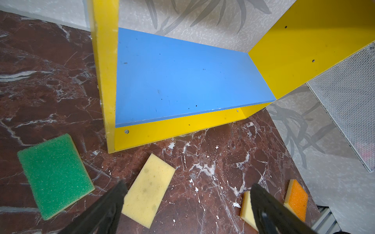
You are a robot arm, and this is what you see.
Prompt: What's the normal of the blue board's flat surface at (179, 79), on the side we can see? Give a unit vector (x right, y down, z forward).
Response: [0.44, -0.45, -0.78]

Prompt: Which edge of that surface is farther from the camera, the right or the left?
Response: Right.

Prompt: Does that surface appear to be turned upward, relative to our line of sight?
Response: Yes.

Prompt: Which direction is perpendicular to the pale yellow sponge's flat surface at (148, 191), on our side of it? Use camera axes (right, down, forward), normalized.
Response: [0.44, -0.45, -0.77]

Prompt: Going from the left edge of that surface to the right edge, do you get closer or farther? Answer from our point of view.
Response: Farther.

